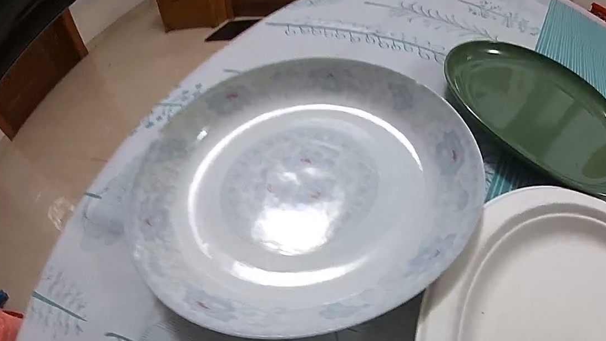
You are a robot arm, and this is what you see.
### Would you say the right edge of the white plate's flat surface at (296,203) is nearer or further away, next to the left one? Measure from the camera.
Nearer.

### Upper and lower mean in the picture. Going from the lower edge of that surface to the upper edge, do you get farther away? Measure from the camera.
Yep.

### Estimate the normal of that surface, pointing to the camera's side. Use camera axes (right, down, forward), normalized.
(-0.09, -0.64, -0.76)

